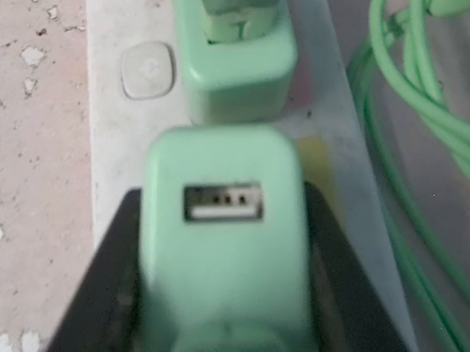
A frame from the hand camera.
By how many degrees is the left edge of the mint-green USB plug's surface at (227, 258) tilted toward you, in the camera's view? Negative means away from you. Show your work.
Normal (right, down, forward): [0.06, -0.06, -1.00]
Result: 2
